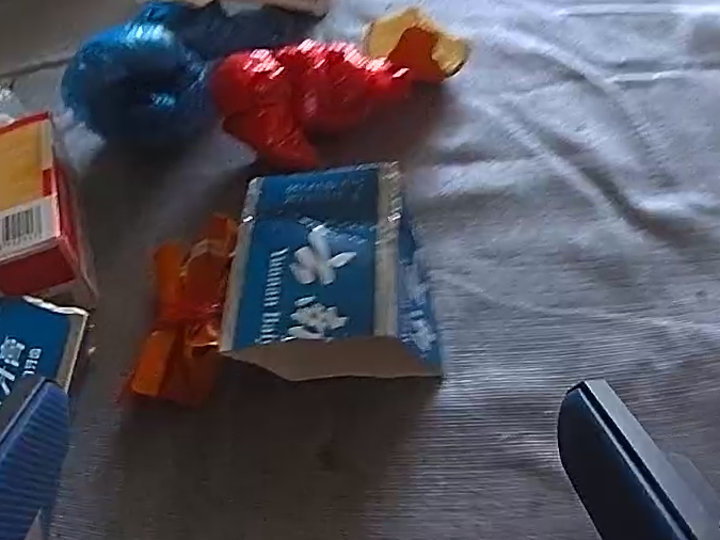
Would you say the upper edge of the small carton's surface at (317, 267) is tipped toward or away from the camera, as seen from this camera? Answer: away from the camera
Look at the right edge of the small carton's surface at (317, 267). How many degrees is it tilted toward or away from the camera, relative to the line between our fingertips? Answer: 9° toward the camera
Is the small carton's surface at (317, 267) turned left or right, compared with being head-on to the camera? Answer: left
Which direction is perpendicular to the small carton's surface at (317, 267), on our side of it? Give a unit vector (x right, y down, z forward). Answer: (-0.08, -0.51, -0.85)
